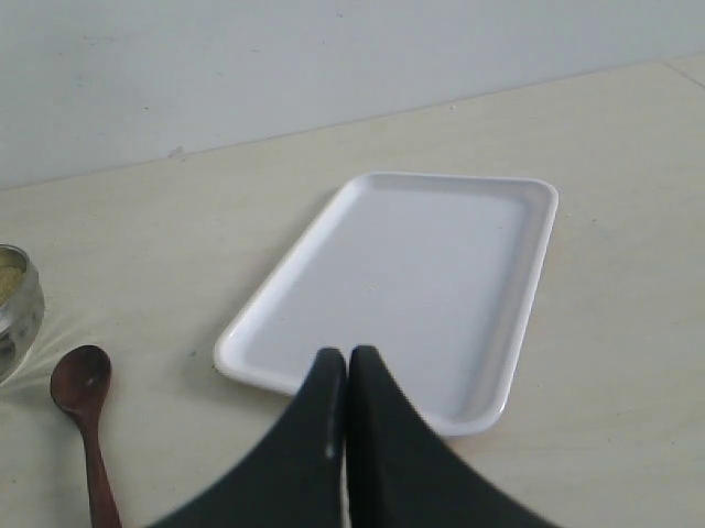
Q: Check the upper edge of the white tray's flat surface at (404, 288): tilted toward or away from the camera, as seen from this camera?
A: Away
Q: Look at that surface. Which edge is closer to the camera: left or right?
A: Right
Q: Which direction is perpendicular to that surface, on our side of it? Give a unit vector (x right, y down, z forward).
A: x=-0.19, y=-0.77, z=-0.61
